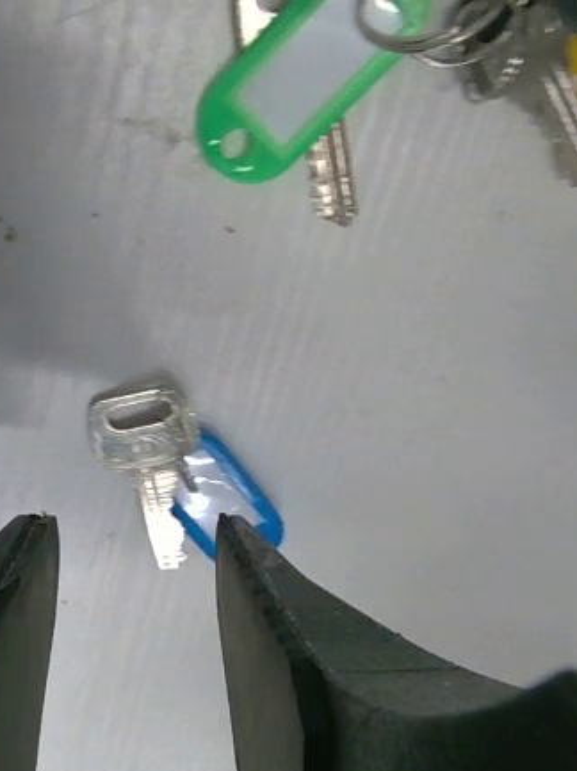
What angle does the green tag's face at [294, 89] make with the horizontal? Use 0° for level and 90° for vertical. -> 5°
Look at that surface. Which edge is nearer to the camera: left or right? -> Left
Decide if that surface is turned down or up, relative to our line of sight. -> Down
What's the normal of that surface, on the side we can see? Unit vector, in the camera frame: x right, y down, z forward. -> x=0.37, y=0.51, z=-0.78
